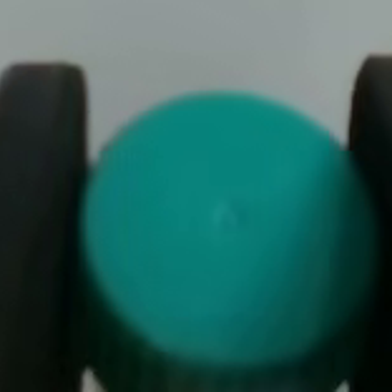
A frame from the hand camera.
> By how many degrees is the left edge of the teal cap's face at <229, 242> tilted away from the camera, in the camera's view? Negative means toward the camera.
-8
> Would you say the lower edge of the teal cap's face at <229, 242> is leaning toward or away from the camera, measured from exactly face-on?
Toward the camera
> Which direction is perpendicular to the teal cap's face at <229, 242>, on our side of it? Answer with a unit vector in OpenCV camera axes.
(0.09, -0.62, -0.78)
